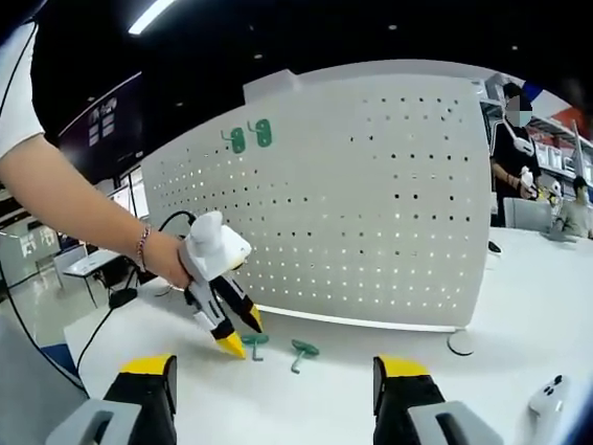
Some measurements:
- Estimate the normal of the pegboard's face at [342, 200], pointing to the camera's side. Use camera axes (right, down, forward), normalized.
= [-0.40, 0.21, -0.89]
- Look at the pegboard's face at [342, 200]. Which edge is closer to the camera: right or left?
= the right edge
